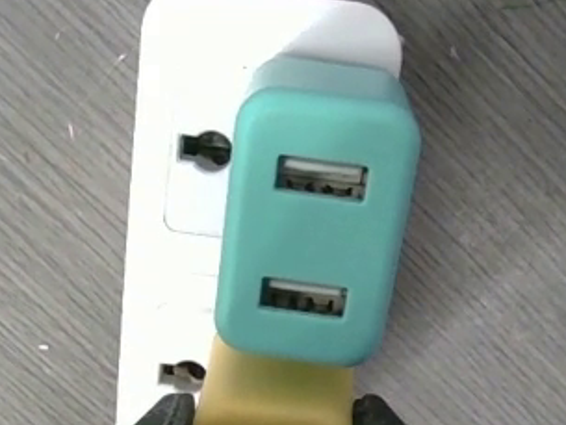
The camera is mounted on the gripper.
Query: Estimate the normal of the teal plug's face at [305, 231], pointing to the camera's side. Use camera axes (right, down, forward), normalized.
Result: x=-0.04, y=0.24, z=-0.97
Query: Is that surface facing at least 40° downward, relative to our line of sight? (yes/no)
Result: no
